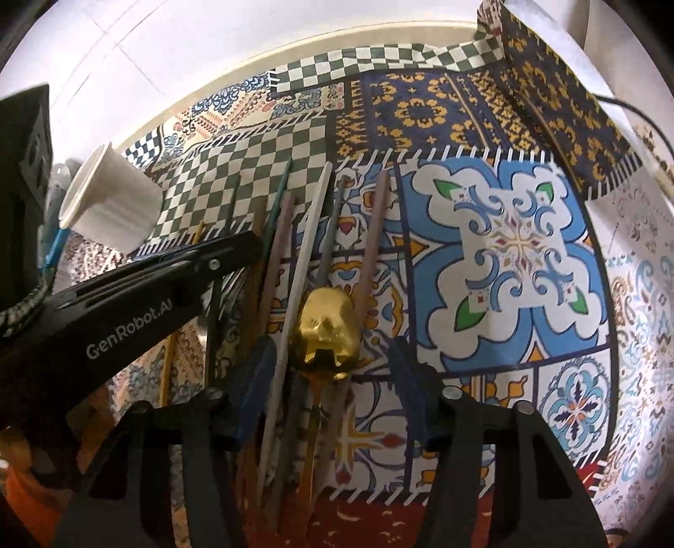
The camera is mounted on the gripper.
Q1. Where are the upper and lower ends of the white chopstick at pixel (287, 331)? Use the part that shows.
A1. (328, 161) and (257, 500)

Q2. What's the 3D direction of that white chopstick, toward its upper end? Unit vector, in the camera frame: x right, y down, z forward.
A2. (0.19, -0.95, 0.24)

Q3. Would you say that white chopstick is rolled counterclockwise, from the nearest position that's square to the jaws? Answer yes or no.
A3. No.

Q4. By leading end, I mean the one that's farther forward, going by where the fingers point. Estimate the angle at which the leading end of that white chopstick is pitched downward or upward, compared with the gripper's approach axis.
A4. Up by 62°.

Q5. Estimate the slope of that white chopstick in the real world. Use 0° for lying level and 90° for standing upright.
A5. 2°.

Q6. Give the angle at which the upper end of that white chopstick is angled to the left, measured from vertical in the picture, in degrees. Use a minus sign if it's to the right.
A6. -12

